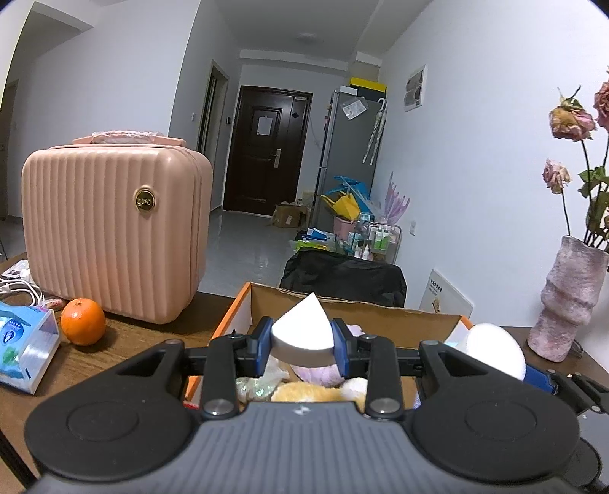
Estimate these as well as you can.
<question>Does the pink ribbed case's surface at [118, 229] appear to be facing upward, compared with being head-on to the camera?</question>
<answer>no</answer>
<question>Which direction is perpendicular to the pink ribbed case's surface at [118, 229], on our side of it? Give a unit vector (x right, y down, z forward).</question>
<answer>x=0.06, y=0.29, z=-0.95</answer>
